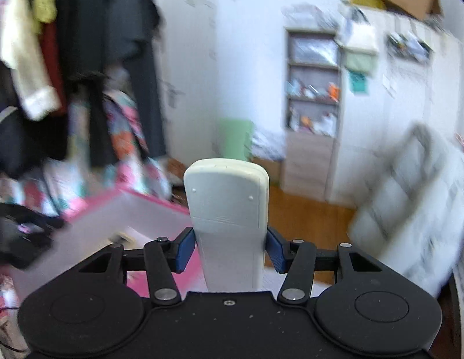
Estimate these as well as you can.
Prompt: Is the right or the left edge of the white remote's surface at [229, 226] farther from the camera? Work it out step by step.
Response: Normal (right, down, forward): [-0.23, 0.41, -0.88]
Result: Left.

